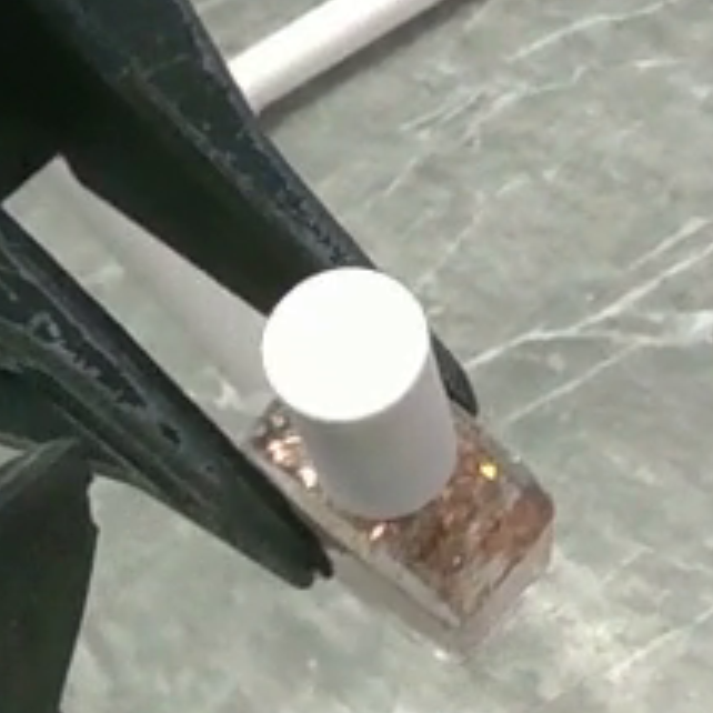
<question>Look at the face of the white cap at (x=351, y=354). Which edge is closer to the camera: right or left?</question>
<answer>the right edge</answer>
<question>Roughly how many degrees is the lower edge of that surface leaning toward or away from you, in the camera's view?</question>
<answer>15 degrees toward me</answer>
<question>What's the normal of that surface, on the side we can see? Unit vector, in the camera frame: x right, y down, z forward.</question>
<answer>(-0.22, -0.24, -0.94)</answer>
